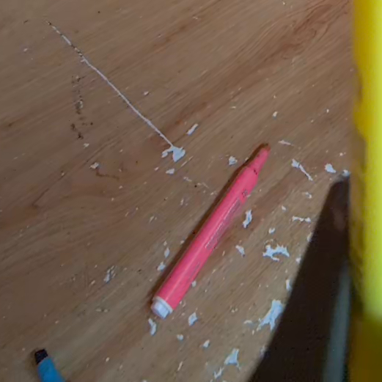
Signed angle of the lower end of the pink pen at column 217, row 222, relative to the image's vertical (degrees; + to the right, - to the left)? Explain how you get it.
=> Ends: lower column 156, row 314; upper column 268, row 145
Result: -34
